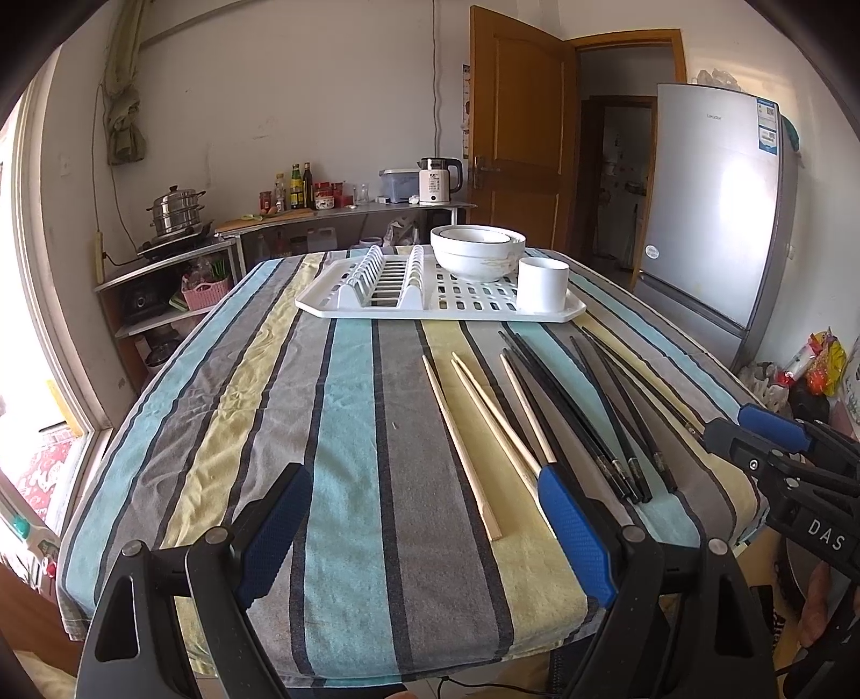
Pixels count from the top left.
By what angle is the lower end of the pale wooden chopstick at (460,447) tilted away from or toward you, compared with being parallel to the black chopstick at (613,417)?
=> 3° away from me.
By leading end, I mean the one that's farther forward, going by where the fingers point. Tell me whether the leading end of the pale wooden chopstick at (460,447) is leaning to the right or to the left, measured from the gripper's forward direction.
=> To the left.
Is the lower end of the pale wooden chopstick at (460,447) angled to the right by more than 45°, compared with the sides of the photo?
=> No.
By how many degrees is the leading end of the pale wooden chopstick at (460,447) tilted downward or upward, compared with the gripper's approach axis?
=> 19° upward.
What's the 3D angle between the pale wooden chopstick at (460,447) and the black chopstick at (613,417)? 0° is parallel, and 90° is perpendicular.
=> 18°.
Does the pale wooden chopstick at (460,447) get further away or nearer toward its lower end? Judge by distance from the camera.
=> Nearer.
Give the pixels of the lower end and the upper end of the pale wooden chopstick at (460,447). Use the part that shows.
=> (497,539) and (423,355)
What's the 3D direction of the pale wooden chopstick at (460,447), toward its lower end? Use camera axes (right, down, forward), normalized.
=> (0.22, 0.49, -0.84)
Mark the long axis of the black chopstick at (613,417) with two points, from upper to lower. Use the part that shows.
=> (569,336) and (648,501)
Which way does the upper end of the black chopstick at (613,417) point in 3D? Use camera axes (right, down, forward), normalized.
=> (0.09, -0.49, 0.87)
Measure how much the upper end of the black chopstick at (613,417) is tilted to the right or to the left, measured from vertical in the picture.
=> 25° to the left.
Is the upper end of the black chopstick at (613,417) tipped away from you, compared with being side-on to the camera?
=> Yes.
